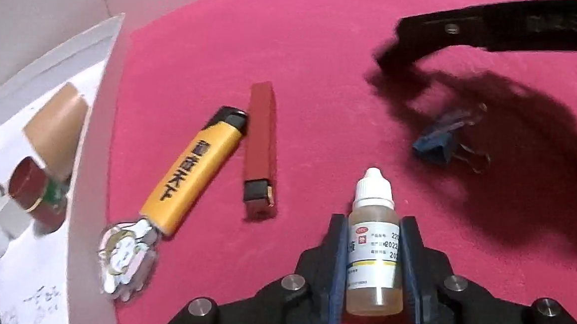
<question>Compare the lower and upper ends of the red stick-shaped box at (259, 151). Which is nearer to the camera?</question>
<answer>The lower end</answer>
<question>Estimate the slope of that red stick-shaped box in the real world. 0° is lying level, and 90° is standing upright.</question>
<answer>2°</answer>
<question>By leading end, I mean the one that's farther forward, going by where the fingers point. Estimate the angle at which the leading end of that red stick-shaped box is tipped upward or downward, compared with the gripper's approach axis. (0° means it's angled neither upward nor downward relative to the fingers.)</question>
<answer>38° upward</answer>
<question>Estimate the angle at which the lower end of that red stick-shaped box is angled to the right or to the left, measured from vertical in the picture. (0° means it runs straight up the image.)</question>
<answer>2° to the left</answer>
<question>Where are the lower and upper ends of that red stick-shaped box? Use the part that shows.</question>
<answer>(259, 220) and (264, 81)</answer>
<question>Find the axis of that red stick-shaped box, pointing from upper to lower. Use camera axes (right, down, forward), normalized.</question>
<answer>x=0.03, y=0.81, z=-0.59</answer>
